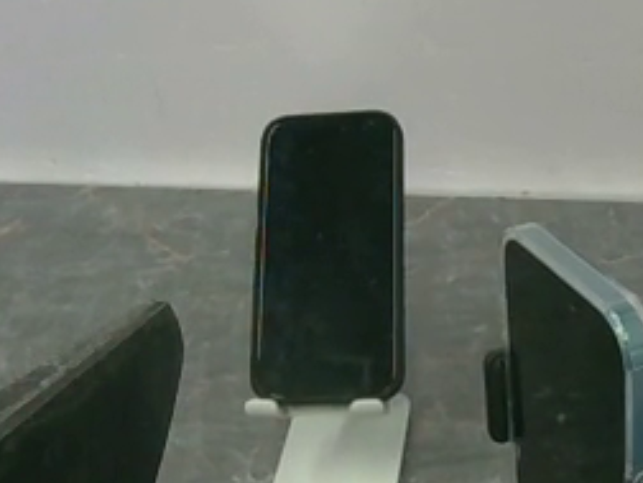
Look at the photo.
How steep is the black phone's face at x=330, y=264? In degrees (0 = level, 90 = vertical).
43 deg
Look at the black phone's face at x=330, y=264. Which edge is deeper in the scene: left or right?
Left
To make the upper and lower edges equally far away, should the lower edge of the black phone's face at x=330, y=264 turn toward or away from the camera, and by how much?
Turn it 13 deg away from the camera
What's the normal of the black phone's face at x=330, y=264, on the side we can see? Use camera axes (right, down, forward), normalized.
[-0.26, -0.24, -0.94]
